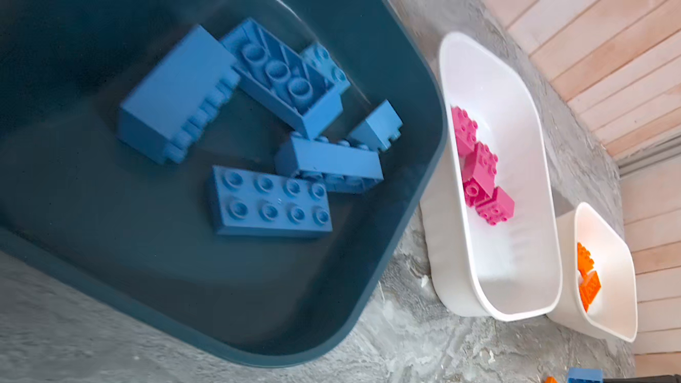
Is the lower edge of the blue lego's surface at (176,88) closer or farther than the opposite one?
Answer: Closer
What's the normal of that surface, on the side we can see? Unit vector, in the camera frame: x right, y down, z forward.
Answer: (0.48, -0.33, -0.81)
